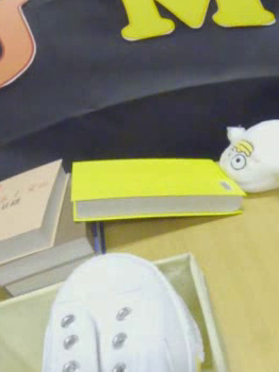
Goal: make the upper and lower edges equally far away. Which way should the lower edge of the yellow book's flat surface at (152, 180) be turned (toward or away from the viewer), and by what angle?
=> Turn it away from the viewer by 64°
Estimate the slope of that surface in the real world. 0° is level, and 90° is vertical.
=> 23°
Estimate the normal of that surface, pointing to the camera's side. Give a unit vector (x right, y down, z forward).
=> (0.06, -0.89, -0.45)
